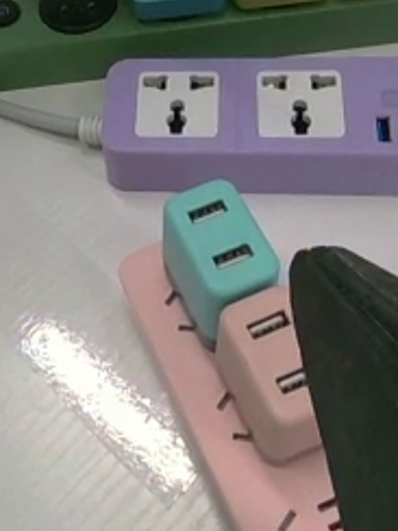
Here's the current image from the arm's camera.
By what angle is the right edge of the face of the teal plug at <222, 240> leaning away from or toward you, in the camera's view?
away from me by 1 deg

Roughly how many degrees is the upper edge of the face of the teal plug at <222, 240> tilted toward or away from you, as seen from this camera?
away from me by 30 deg

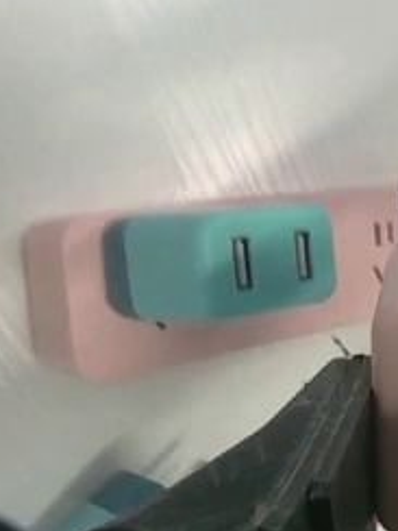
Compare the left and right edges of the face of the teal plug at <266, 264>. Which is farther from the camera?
the right edge

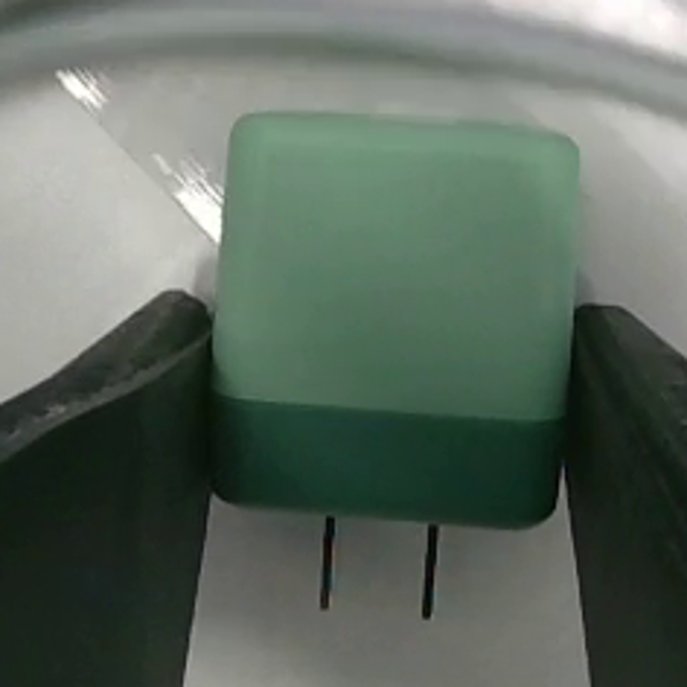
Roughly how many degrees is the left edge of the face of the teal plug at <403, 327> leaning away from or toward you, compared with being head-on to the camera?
away from me by 2 deg

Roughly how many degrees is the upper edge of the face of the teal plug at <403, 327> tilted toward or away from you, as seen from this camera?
toward me by 7 deg

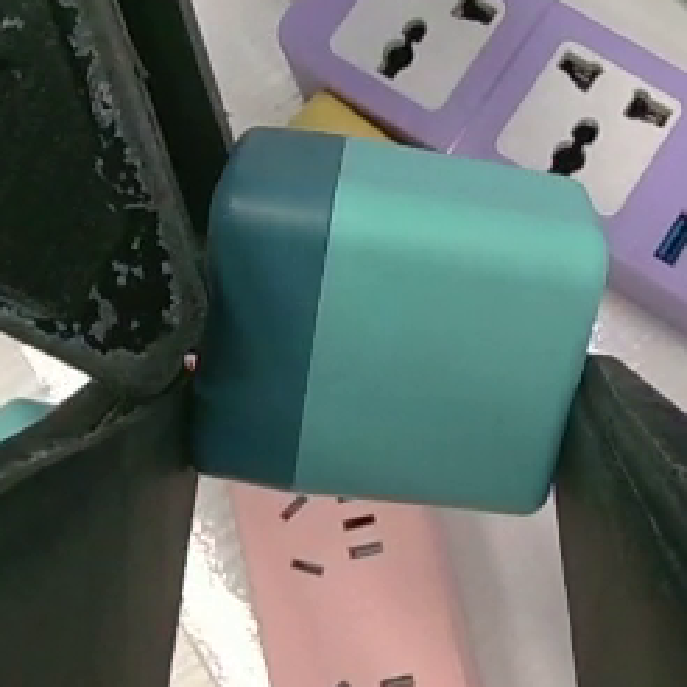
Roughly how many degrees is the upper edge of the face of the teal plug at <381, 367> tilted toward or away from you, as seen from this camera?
toward me by 28 deg

